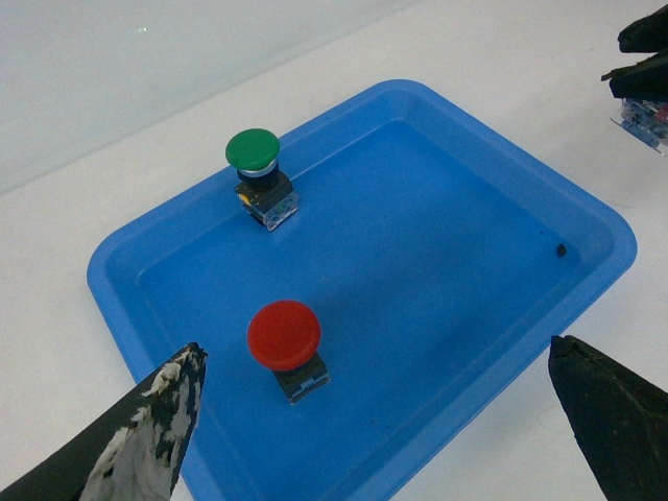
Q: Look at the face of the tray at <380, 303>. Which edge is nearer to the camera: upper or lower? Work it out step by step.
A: Normal (right, down, forward): x=-0.07, y=-0.55, z=-0.83
Result: Lower
